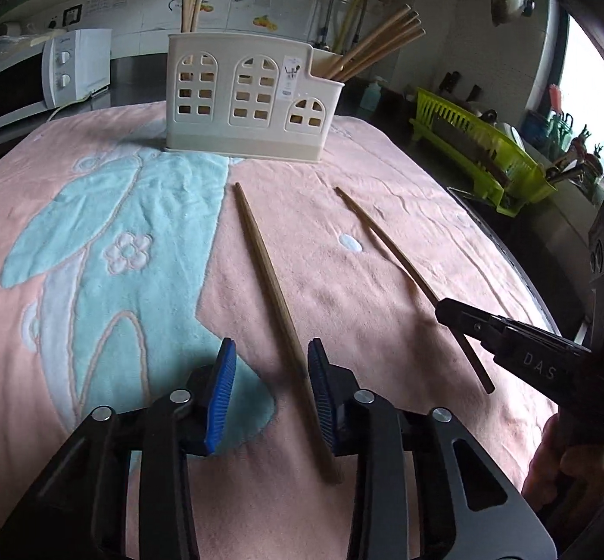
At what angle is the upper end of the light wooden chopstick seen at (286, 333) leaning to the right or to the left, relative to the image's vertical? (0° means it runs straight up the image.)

17° to the left

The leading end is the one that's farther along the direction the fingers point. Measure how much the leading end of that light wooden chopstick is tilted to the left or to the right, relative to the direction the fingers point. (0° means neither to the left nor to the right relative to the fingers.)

18° to the left

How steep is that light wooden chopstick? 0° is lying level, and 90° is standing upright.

1°

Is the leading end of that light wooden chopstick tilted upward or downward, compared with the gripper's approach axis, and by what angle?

38° upward

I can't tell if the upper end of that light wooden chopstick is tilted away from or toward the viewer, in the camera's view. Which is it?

away from the viewer

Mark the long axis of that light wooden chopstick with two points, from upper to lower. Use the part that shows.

(239, 181) and (333, 483)

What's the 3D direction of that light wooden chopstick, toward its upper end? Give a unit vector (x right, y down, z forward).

x=-0.31, y=-0.78, z=0.54

